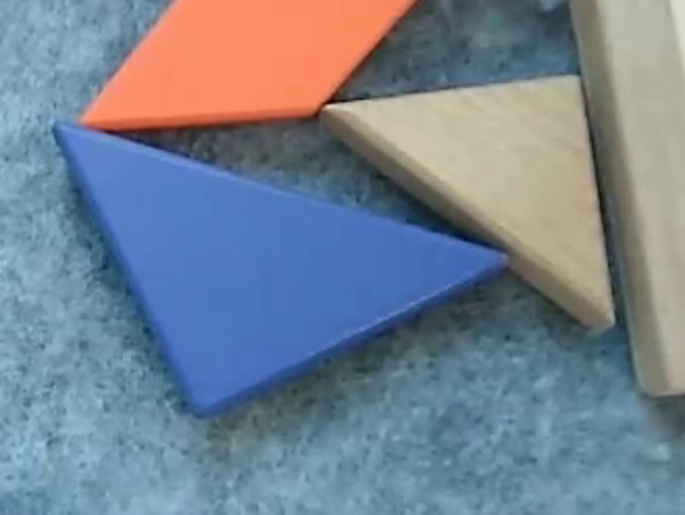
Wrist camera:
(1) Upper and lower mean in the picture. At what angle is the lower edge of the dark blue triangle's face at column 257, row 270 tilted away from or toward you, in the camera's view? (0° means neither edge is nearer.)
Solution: 14 degrees toward
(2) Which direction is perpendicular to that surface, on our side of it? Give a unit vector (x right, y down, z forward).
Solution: [0.11, -0.25, -0.96]
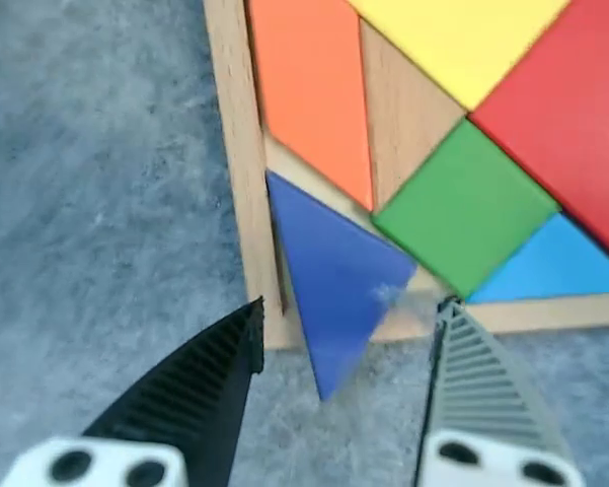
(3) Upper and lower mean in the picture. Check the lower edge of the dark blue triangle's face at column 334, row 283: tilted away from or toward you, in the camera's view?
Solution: Away
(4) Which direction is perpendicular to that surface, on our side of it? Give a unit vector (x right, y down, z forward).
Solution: [-0.02, 0.27, -0.96]
